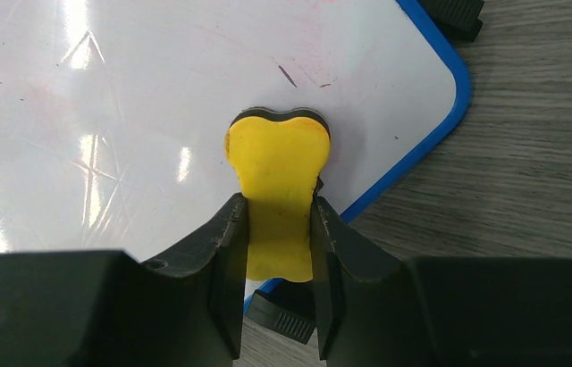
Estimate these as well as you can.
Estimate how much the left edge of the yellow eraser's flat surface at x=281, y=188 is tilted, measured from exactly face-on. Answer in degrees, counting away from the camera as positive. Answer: 2
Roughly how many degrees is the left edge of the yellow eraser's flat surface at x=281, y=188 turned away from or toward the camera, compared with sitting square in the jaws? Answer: 1° away.
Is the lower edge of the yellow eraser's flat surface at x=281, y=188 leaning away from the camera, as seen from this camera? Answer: Yes.
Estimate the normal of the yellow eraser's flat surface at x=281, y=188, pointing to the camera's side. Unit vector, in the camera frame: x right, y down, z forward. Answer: (-0.02, 0.31, -0.95)
